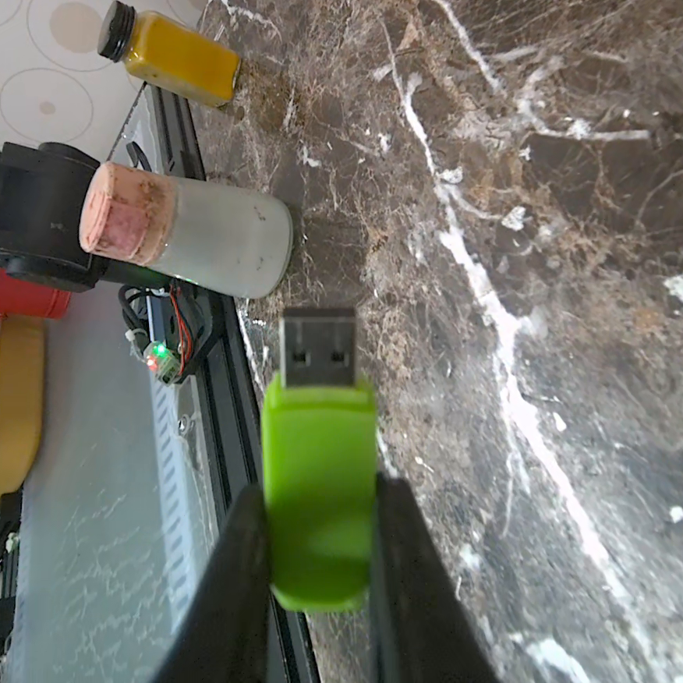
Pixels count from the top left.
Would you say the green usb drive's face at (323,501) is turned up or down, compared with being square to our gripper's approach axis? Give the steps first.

Normal (right, down, forward): [0.07, 0.40, -0.92]
Fingers: [-0.02, -0.64, 0.77]
Result: up

